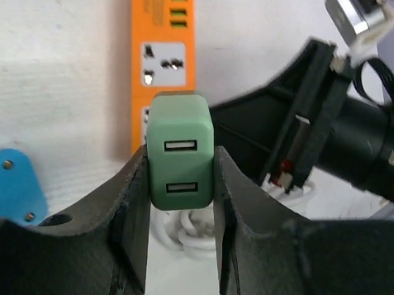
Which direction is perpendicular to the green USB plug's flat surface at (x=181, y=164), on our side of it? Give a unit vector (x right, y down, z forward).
x=0.08, y=0.38, z=-0.92

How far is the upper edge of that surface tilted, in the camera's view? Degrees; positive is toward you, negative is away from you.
25

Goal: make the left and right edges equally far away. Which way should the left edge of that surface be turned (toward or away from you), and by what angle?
turn it away from me by 2 deg

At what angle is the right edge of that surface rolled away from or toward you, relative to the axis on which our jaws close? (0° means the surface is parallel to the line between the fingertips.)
away from me by 5 deg

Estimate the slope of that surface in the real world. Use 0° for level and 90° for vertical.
38 deg

